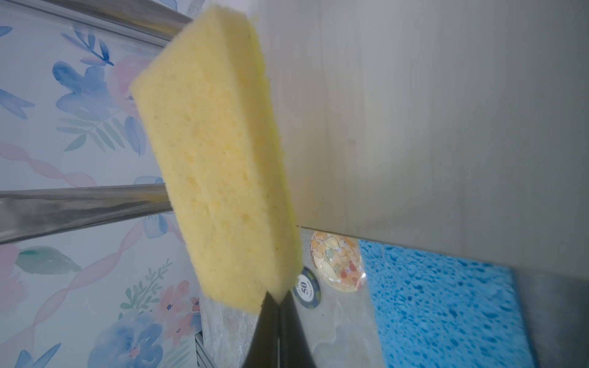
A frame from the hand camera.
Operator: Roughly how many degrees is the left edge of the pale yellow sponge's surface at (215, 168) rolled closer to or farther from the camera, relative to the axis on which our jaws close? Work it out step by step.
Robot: Normal (right, down, forward): (-0.47, 0.29, -0.83)
Line between the fingertips: (1.00, 0.00, 0.08)
Result: 33 degrees farther
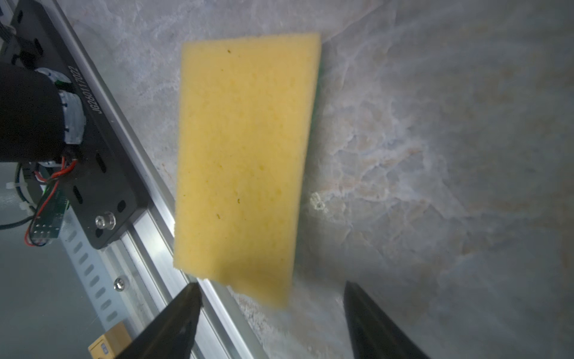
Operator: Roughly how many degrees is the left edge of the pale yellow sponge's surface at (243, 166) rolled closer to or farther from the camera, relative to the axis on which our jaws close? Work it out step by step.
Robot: Normal (right, down, forward): (-0.29, 0.07, -0.96)
Line between the fingertips: (1.00, 0.00, 0.08)
Result: 21 degrees farther
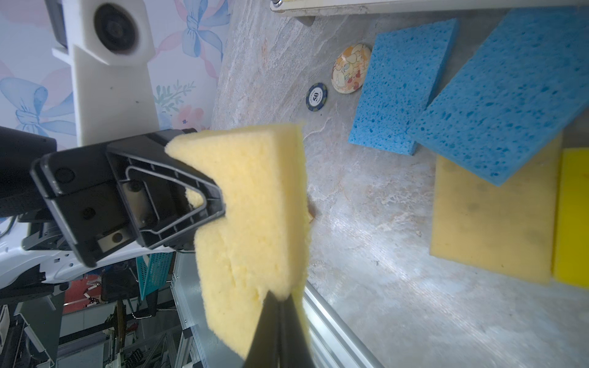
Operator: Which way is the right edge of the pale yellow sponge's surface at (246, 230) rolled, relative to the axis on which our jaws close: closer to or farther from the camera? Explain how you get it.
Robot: Normal (right, down, forward): (-0.50, 0.17, -0.85)
Line between the fingertips: (1.00, 0.00, 0.08)
Result: Closer
